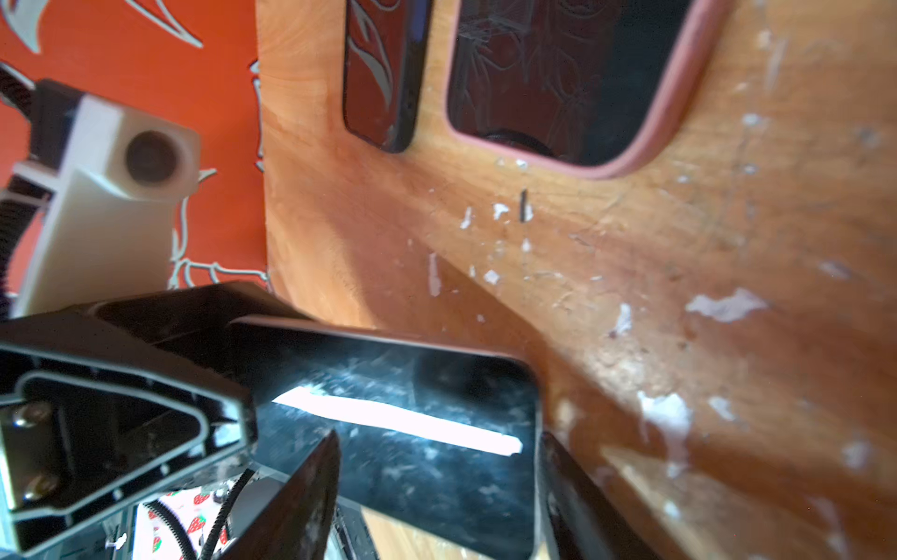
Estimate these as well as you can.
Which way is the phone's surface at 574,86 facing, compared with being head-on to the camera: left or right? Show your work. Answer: Normal (right, down, forward): [-0.80, 0.12, -0.59]
Result: Left.
